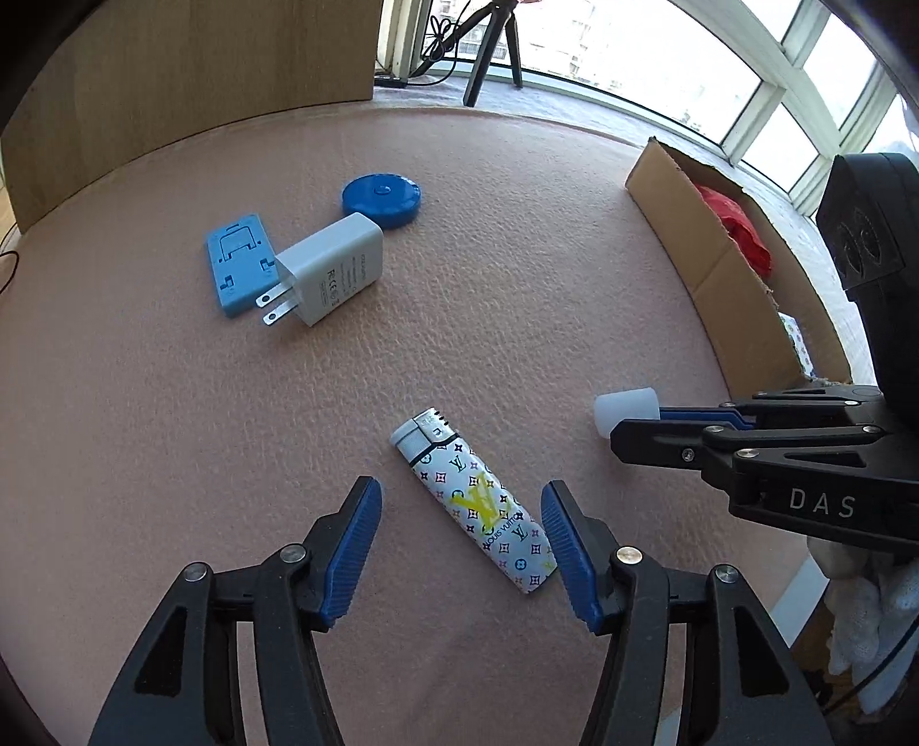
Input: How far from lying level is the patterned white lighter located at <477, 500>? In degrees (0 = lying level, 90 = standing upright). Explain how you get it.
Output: Ends: upper <410, 418>; lower <546, 580>
Axis, lower to upper (right, down, forward): x=-0.63, y=-0.73, z=0.26
Up: x=0.18, y=-0.46, z=-0.87
Result: 0°
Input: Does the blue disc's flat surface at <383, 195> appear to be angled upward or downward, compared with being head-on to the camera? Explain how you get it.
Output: Normal (right, down, forward): x=0.19, y=-0.44, z=-0.88
Result: Up
